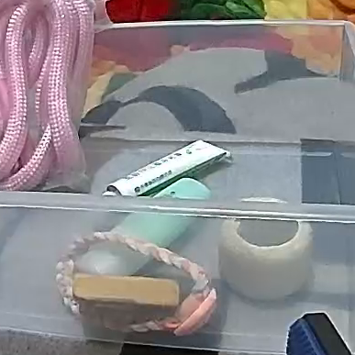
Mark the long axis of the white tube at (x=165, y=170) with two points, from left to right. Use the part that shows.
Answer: (x=106, y=197) and (x=225, y=143)
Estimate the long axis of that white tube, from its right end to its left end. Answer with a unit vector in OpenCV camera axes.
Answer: x=-0.74, y=0.35, z=-0.57
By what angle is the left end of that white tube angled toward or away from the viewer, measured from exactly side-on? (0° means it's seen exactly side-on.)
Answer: 35 degrees toward
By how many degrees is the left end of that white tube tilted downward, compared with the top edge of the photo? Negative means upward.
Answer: 24
